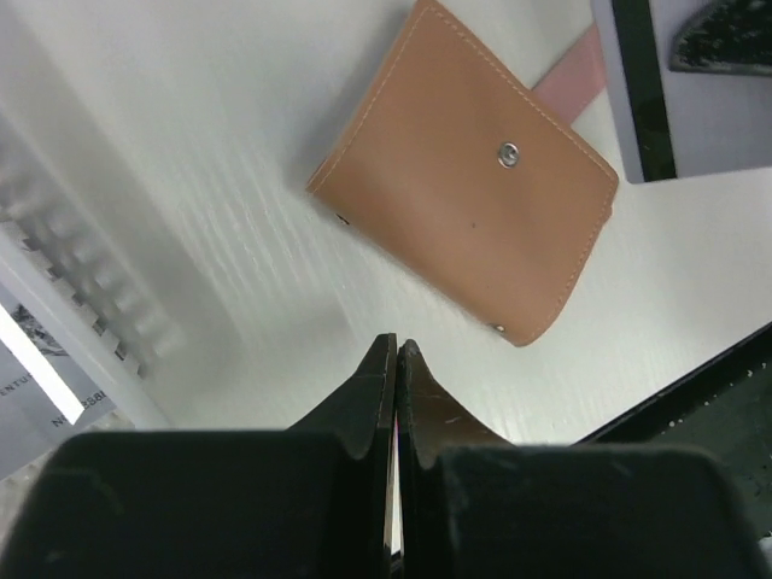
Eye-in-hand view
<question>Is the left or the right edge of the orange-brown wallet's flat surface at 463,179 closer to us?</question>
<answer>left</answer>
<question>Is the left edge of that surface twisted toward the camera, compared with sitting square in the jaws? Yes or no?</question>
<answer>yes</answer>
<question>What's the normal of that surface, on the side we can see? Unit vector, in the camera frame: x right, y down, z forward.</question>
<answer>[0.34, 0.16, -0.93]</answer>
